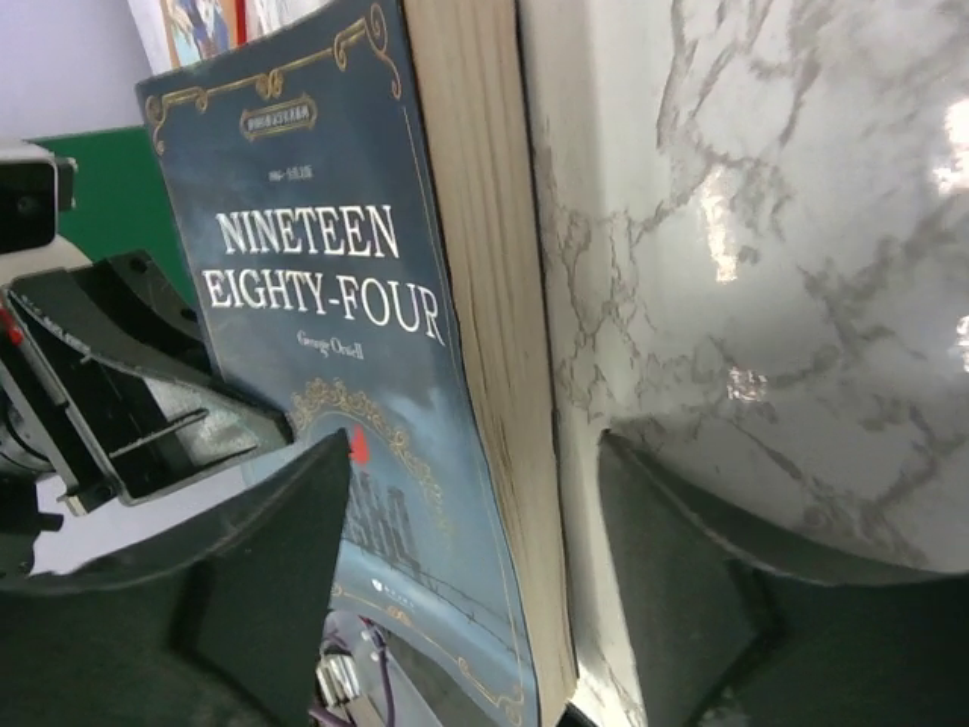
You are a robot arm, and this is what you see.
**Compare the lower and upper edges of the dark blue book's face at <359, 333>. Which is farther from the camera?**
Lower

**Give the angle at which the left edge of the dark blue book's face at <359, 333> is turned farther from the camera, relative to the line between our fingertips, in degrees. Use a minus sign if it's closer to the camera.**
40

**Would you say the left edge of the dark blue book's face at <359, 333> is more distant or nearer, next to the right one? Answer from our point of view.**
More distant

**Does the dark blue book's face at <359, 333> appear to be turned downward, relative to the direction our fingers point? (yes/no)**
No

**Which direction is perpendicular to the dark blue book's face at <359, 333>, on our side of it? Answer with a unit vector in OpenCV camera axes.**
[-0.64, 0.36, -0.68]

